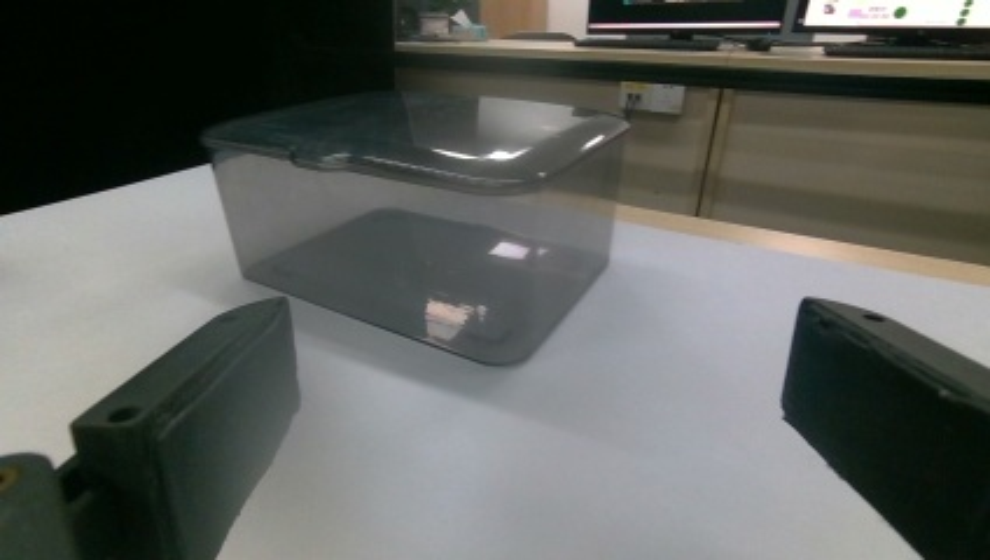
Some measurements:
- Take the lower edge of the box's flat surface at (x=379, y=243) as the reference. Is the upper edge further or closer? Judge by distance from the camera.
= Closer.
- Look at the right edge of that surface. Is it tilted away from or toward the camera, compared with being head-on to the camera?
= Toward.
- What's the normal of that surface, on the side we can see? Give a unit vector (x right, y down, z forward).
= (-0.46, 0.42, -0.78)
